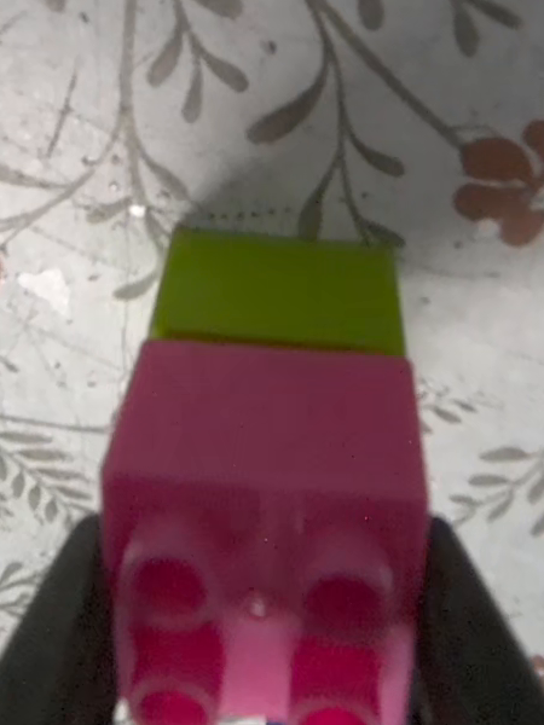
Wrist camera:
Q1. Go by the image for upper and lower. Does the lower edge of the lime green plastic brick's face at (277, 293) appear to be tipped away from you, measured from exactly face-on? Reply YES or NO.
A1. NO

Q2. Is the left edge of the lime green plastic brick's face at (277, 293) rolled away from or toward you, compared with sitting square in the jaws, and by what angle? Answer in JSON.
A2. {"direction": "toward", "degrees": 3}

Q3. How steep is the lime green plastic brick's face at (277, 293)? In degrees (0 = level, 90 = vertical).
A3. 86°

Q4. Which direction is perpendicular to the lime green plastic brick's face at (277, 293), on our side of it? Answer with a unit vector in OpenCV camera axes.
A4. x=0.05, y=-0.76, z=-0.64

